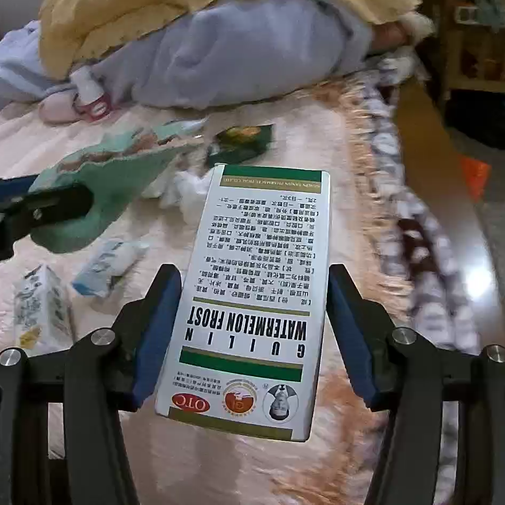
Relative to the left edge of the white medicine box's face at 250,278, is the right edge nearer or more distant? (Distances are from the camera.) nearer
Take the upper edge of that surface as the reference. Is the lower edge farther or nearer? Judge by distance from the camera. nearer
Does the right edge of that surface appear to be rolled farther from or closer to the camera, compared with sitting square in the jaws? closer
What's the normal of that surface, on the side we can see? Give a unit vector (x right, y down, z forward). (-0.15, -0.39, -0.91)
